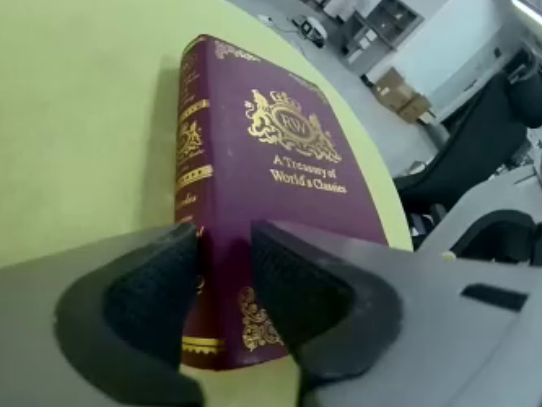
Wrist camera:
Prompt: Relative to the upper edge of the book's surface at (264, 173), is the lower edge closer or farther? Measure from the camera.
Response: Closer.

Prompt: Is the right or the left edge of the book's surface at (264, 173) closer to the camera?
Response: Left.

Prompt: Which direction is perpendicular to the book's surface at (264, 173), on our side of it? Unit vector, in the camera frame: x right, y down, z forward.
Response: x=0.62, y=-0.35, z=-0.70

